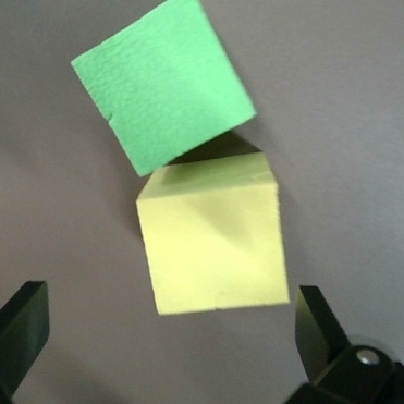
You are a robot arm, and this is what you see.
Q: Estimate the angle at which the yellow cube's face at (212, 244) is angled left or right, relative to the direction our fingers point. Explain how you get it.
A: Normal (right, down, forward): (-0.07, 0.35, -0.94)
Fingers: (0.00, -0.21, 0.98)
Result: 5 degrees left
